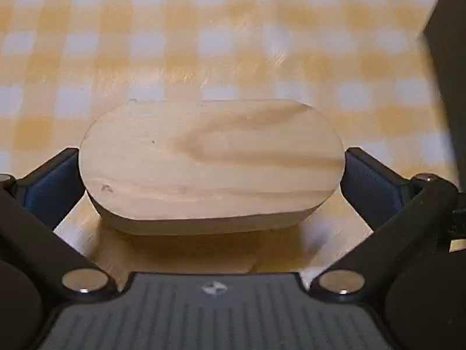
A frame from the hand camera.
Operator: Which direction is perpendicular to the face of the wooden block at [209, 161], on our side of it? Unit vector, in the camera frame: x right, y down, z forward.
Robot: (0.08, -0.41, -0.91)
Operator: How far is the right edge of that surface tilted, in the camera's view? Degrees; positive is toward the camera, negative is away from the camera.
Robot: -2
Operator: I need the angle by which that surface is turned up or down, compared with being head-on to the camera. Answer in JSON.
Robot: {"direction": "up", "degrees": 26}
